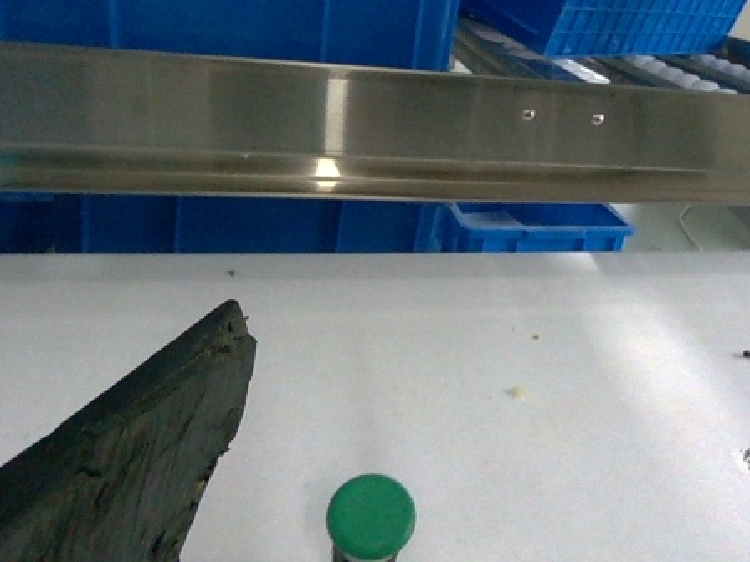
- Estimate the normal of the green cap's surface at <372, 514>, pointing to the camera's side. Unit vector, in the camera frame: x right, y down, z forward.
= [0.08, -0.75, -0.66]
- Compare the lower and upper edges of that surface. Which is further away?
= the upper edge
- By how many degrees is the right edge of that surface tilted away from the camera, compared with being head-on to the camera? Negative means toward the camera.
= 5
